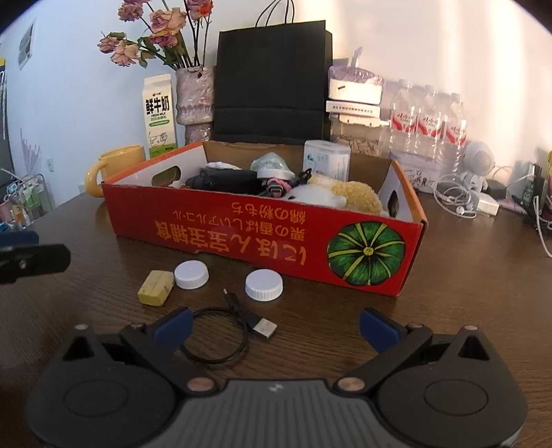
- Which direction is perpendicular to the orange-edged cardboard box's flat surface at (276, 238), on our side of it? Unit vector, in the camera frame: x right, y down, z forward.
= x=-0.31, y=0.47, z=-0.82
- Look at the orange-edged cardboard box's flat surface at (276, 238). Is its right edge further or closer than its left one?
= Closer.
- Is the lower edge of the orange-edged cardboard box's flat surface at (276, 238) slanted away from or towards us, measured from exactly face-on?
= Away from us.
